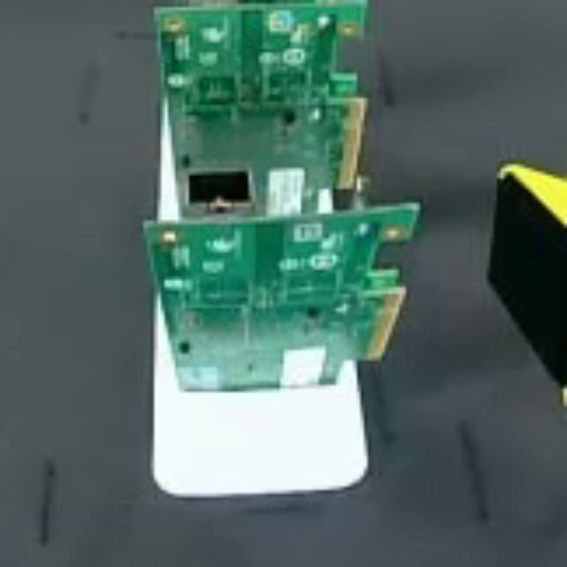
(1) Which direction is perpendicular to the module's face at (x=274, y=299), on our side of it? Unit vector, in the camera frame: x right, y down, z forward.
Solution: (0.05, 0.88, -0.47)
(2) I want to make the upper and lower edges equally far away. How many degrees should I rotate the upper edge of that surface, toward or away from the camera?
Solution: Turn it 63 deg away from the camera.
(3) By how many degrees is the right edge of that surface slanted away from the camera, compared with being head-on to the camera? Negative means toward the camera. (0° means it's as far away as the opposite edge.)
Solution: 6
